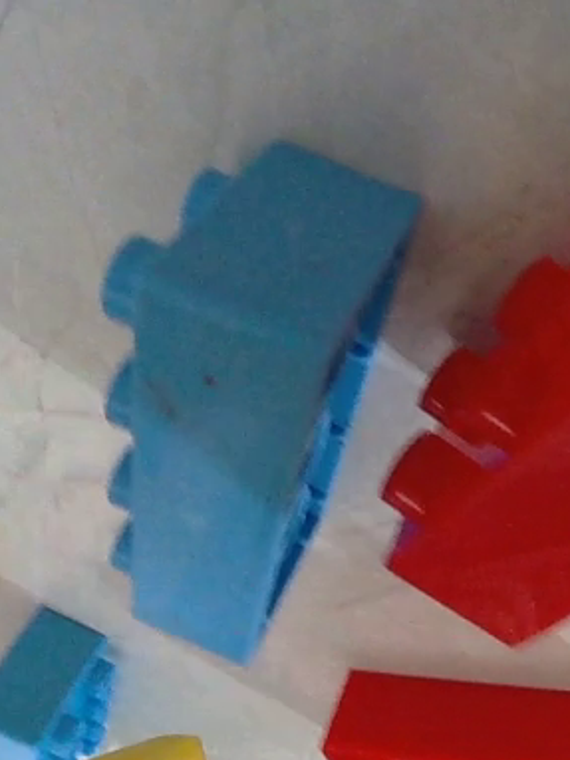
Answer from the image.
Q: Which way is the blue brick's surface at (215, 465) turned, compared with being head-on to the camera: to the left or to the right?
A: To the left
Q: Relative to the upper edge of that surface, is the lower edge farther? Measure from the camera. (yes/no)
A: Yes
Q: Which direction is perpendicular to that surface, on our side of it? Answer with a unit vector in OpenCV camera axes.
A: [-0.40, 0.60, -0.70]
